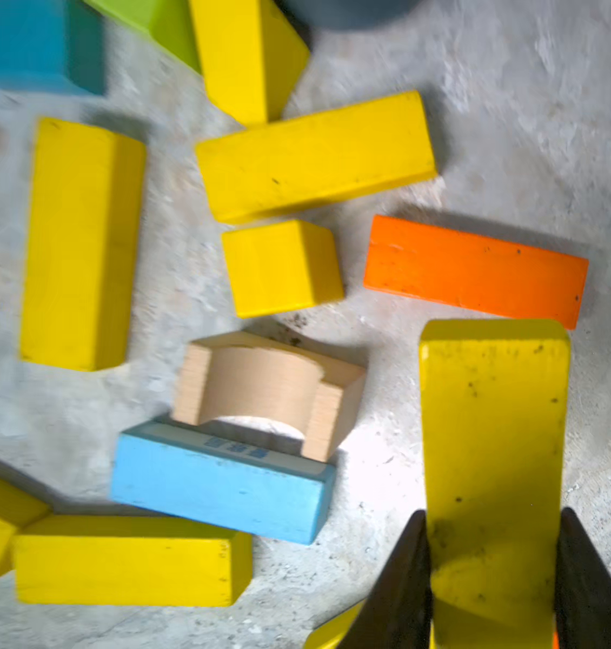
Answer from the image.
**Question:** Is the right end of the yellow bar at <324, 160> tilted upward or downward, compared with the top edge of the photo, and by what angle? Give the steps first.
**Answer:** Ends: right <429, 132>; left <202, 193>
Result: Up by 15°

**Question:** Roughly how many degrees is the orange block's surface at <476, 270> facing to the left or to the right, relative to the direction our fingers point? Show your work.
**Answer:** Normal (right, down, forward): (-0.41, 0.11, -0.91)
Fingers: (0.40, -0.45, 0.80)
Result: Right by 2°

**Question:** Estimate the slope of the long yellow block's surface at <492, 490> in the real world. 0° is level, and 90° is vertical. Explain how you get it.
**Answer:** Normal (right, down, forward): (-0.42, 0.22, -0.88)
Up: (-0.40, 0.11, -0.91)
Result: 6°

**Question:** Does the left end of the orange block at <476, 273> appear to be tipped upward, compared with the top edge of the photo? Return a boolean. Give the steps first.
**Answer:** Ends: left <368, 248>; right <582, 298>
Result: True

